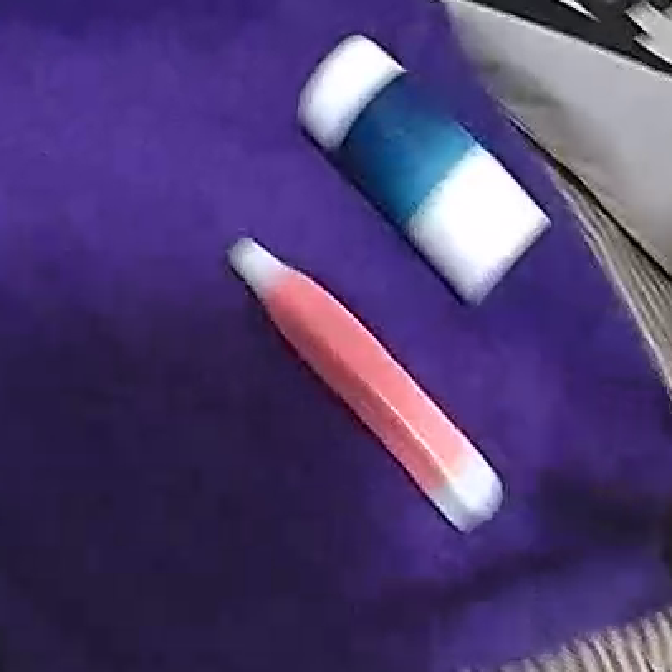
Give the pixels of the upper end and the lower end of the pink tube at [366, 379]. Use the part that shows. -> [234, 246] and [488, 519]
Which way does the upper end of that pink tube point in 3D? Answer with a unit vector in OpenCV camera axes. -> (-0.73, -0.69, 0.04)
